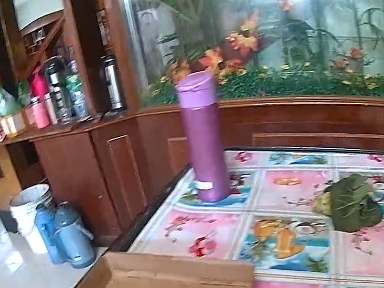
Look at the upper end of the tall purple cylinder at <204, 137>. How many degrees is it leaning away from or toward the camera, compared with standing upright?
Away by 1 degree.
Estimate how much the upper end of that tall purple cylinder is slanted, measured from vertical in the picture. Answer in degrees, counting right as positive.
-10
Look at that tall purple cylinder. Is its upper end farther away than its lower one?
Nope.
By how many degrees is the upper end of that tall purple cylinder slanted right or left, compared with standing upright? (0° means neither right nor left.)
Left by 1 degree.
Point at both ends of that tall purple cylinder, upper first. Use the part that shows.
<193, 73> and <215, 202>
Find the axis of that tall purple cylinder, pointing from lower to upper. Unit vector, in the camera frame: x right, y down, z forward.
(-0.18, -0.93, -0.31)
